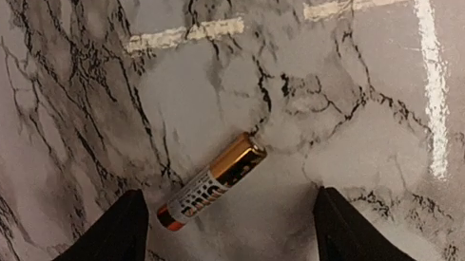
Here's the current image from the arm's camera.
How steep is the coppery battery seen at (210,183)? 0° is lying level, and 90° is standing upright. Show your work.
Ends: left (162,223); right (257,141)
Axis, right to left (right, down, forward): [-0.67, 0.66, 0.34]
Up: [-0.13, 0.31, -0.94]
Result: 2°
